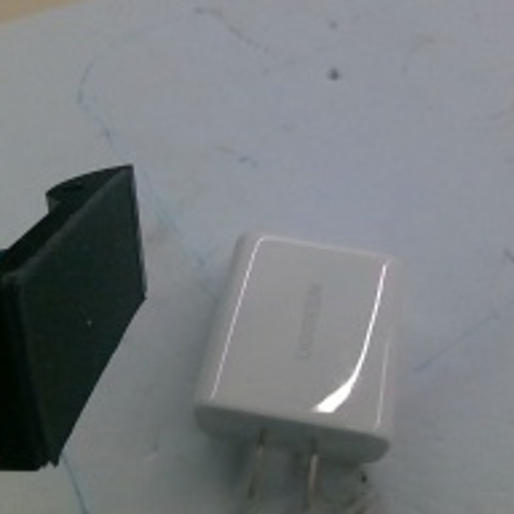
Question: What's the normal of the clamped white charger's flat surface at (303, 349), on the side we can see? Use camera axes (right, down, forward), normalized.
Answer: [0.00, -0.54, -0.84]

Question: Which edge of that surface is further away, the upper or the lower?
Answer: Upper.

